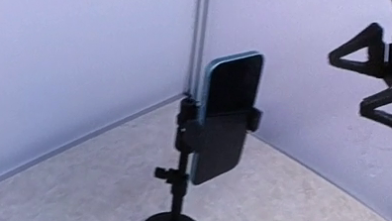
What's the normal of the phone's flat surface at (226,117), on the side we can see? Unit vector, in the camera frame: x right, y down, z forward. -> [0.62, 0.49, -0.61]
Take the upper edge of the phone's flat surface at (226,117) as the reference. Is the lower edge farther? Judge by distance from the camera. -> yes
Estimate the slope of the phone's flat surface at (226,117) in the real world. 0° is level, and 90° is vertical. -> 88 deg
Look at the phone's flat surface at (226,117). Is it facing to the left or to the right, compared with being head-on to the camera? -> right
